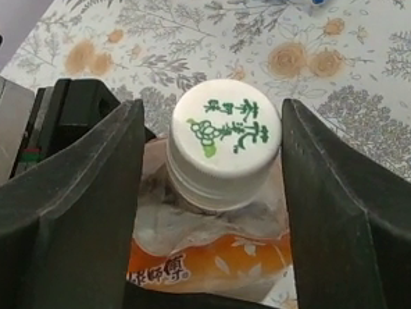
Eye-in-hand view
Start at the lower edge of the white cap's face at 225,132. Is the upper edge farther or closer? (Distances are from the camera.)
farther
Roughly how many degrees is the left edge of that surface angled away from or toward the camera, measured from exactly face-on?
toward by 5 degrees
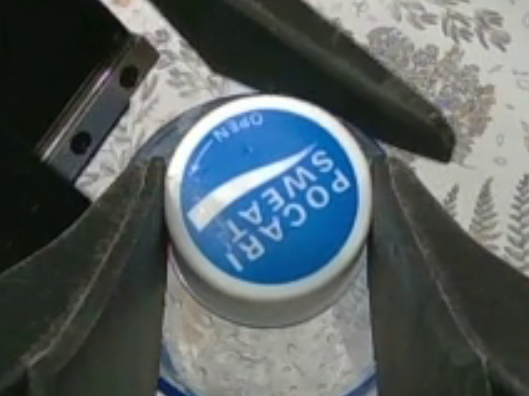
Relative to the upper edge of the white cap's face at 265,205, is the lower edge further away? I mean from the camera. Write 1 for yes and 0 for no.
0
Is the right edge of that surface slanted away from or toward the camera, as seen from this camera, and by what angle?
away by 2 degrees
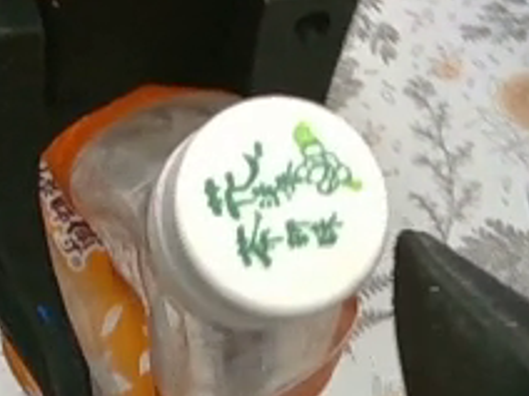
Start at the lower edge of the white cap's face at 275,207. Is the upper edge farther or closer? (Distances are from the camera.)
farther
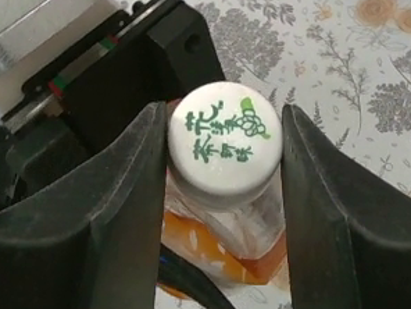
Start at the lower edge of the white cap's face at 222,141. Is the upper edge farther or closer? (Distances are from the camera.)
farther
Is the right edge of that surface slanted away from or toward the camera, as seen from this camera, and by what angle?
toward by 4 degrees
